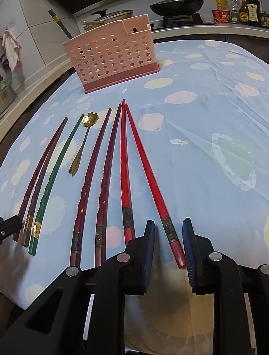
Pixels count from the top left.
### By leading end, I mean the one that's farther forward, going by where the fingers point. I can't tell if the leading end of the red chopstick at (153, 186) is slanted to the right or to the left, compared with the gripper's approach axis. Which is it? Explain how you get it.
Ends: upper (125, 103); lower (184, 268)
Axis, lower to upper (right, down, forward): [-0.20, -0.74, 0.64]
Fingers: [0.19, -0.22, 0.96]
Result: left

